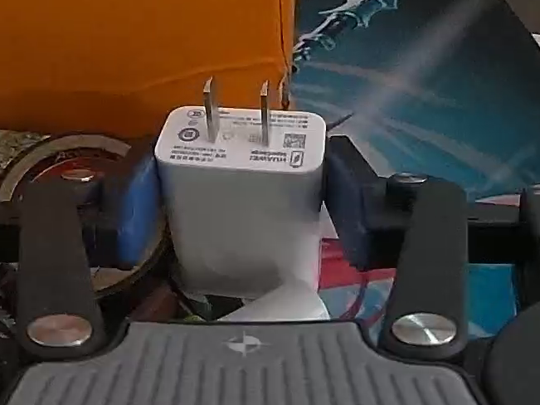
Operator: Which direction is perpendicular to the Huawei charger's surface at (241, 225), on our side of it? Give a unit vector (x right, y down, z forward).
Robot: (-0.10, 0.65, -0.75)
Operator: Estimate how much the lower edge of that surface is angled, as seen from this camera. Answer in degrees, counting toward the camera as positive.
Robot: -43
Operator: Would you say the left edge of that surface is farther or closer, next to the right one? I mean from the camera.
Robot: Farther.
